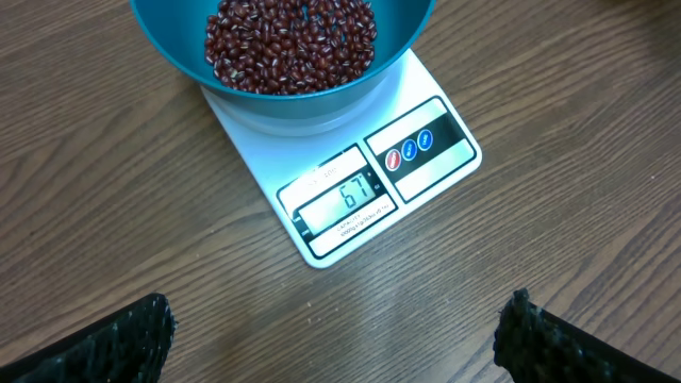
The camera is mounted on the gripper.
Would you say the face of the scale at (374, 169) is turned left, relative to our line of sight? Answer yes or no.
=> no
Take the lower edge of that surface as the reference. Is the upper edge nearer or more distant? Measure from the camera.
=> more distant
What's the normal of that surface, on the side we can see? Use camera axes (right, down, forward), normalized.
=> [0.07, -0.14, -0.99]
